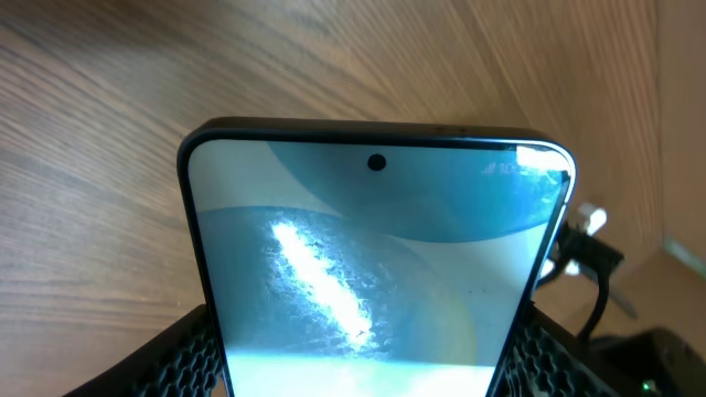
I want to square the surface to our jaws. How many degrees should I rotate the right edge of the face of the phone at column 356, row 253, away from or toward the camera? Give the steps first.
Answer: Normal (right, down, forward): [-0.01, 0.47, -0.88]
Line between the fingertips: [1.00, 0.01, 0.00]
Result: 0 degrees
